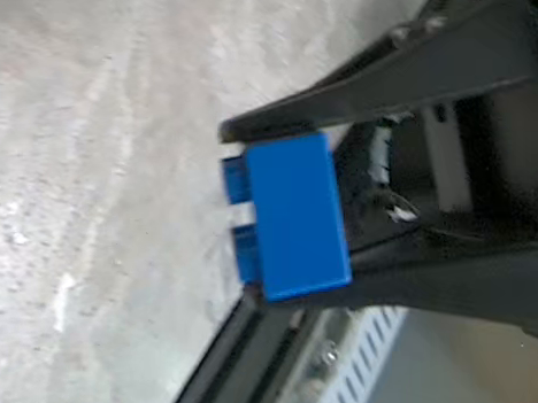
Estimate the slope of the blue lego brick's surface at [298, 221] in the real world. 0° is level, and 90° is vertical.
54 degrees
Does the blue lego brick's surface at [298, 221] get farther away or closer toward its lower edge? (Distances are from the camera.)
Farther away
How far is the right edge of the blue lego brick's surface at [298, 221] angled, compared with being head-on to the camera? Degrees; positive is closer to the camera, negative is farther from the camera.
3
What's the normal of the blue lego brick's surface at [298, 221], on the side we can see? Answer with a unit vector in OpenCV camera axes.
[-0.08, 0.14, -0.99]
